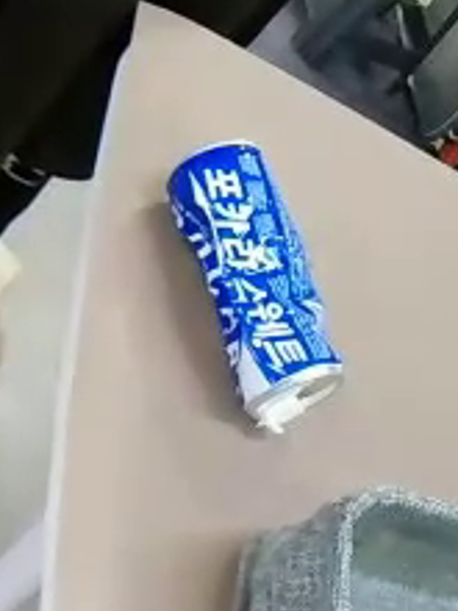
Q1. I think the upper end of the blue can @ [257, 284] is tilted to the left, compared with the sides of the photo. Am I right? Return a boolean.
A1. true

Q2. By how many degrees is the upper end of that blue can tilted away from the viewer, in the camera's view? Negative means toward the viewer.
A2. 20

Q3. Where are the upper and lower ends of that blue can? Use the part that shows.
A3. [212, 146] and [305, 421]

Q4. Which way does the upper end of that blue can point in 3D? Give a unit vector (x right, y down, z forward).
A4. [-0.30, -0.90, 0.33]

